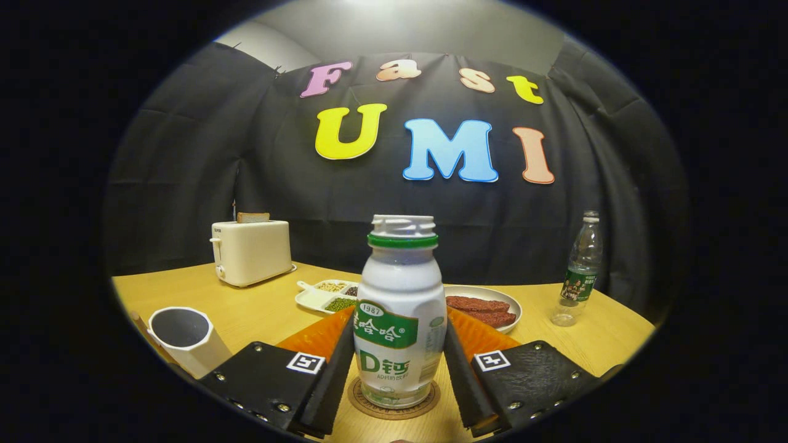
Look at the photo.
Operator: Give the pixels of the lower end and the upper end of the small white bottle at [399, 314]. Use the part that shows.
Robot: [392, 408] and [405, 215]
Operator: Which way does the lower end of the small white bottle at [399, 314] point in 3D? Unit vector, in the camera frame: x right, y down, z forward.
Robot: x=-0.05, y=0.99, z=-0.10
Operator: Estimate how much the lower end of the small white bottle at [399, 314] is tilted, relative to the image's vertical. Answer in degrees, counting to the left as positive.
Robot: 4
